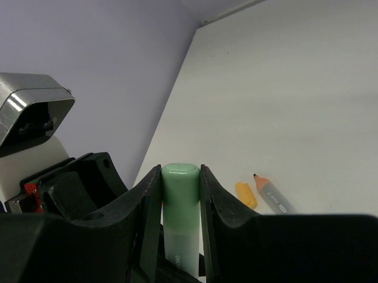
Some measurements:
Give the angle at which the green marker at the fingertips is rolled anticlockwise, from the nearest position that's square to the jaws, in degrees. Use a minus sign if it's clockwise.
0

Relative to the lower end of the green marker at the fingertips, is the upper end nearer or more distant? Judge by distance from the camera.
nearer

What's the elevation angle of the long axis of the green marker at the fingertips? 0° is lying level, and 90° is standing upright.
36°

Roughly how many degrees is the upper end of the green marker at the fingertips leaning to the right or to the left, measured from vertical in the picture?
to the left by 2°

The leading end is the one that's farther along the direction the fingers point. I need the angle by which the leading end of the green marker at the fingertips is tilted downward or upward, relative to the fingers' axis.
upward by 62°

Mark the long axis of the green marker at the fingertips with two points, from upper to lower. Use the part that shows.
(179, 163) and (184, 278)

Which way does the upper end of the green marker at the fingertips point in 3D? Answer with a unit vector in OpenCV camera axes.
(-0.02, -0.93, -0.37)

